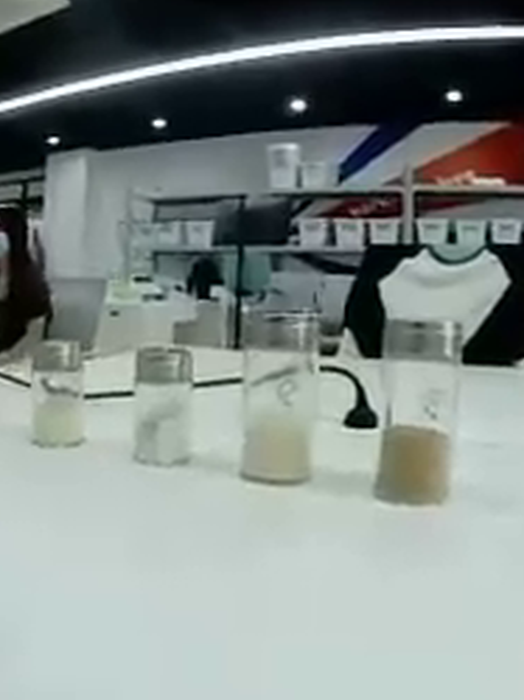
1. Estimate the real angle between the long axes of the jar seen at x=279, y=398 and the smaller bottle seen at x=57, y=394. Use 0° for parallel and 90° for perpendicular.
3°
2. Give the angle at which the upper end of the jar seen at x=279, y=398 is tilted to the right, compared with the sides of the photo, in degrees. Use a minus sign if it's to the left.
1
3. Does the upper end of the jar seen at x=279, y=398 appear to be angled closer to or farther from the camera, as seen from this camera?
Closer
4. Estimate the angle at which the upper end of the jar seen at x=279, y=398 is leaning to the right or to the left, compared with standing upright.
1° left
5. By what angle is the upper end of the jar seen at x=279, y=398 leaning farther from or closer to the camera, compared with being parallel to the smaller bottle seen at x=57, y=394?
1° closer
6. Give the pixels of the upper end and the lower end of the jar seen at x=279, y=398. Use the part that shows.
x=280, y=313 and x=276, y=483
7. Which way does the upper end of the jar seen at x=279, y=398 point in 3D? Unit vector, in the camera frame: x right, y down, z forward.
x=0.01, y=-1.00, z=-0.09
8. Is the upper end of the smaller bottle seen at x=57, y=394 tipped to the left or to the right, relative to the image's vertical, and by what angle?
1° right
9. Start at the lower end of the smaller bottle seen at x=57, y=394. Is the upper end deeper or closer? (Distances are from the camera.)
Closer
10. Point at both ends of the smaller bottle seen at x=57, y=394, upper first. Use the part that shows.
x=59, y=342 and x=56, y=446
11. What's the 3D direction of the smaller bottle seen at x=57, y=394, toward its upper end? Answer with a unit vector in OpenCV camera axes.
x=0.06, y=-1.00, z=-0.08
